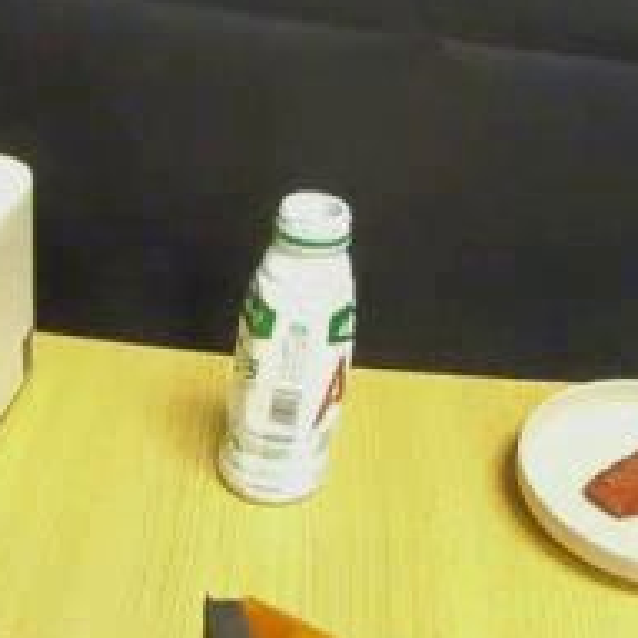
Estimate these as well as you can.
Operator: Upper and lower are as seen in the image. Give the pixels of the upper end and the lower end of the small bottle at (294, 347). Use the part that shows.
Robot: (318, 193) and (266, 501)
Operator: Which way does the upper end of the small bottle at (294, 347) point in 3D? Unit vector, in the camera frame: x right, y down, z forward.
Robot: [0.13, -0.92, -0.37]
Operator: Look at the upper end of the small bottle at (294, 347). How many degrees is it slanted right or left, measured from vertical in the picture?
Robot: right by 10°
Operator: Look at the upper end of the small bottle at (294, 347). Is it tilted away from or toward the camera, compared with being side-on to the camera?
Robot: toward
